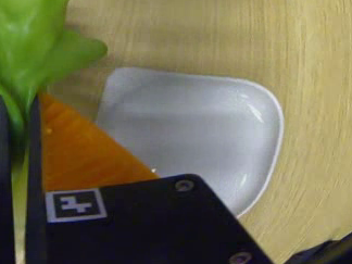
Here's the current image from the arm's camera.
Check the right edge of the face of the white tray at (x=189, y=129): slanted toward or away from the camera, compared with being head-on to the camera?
Away
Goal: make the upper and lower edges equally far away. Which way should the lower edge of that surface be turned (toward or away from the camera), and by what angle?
Turn it toward the camera by 2 degrees
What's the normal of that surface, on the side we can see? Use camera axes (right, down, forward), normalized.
[0.19, 0.03, -0.98]
